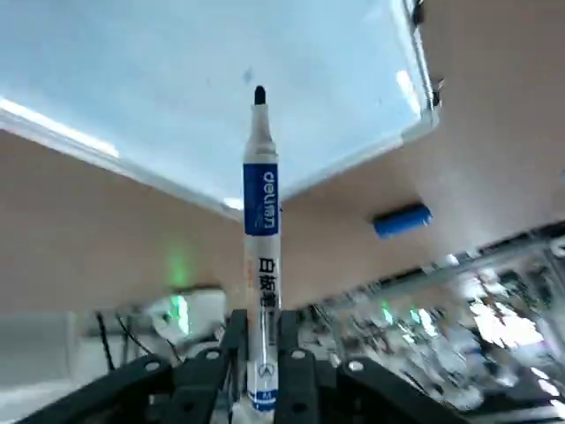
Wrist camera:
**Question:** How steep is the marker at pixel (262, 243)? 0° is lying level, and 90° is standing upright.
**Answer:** 58°

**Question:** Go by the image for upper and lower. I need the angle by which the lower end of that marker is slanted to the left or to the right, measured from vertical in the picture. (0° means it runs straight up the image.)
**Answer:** right by 1°

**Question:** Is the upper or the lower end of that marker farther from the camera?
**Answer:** lower

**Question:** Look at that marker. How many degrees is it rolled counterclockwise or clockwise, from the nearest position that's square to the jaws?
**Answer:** 0°

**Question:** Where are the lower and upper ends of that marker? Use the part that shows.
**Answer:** (265, 411) and (259, 86)

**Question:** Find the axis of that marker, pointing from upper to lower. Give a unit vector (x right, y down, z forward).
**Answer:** x=0.01, y=1.00, z=0.10

